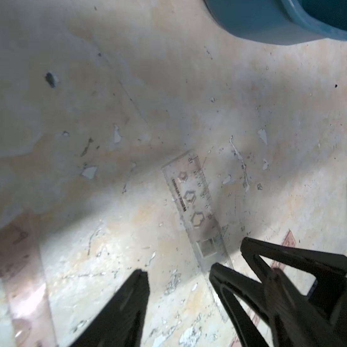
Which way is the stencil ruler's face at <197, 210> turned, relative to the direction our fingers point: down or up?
Up.

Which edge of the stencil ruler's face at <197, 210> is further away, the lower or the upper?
The lower edge.

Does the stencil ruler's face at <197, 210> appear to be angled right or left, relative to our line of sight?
Right.

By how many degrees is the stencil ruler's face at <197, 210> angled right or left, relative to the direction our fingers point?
Right by 43°.

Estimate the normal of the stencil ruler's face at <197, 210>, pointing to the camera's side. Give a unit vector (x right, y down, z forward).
[0.52, 0.14, -0.85]

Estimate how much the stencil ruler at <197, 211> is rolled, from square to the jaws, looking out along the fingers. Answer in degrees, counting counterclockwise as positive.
15

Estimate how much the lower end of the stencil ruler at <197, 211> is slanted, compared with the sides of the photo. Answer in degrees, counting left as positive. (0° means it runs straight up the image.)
-18

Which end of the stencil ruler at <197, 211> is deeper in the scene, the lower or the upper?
The lower end.

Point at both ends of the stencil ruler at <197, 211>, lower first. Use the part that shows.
<217, 275> and <178, 154>

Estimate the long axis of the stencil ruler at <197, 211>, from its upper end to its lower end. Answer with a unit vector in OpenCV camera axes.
[0.32, 0.88, 0.34]

